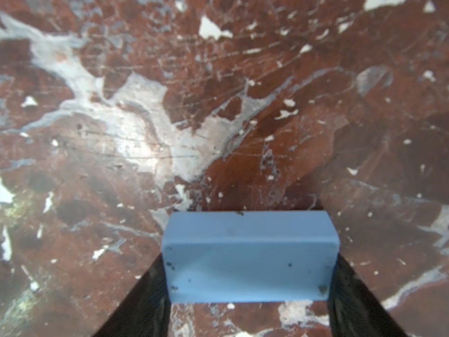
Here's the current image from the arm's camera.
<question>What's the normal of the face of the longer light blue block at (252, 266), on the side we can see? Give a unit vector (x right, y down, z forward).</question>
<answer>x=-0.07, y=0.45, z=-0.89</answer>
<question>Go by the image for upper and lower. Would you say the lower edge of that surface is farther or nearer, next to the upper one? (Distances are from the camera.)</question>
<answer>Farther</answer>
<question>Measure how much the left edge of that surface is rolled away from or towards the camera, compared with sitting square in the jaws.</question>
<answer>0 degrees</answer>
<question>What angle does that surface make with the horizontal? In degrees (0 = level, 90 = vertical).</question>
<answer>5 degrees</answer>
